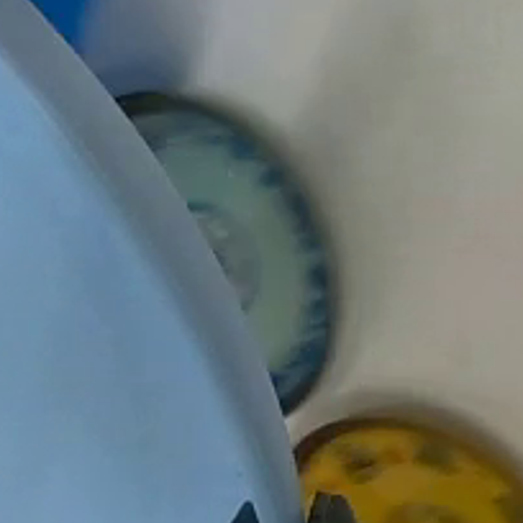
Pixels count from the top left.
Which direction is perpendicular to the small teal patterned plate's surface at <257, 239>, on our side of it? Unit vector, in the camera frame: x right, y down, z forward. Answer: x=-0.58, y=0.32, z=-0.75
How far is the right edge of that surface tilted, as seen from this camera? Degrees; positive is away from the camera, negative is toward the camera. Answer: -38
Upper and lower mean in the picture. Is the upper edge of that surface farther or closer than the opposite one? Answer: closer
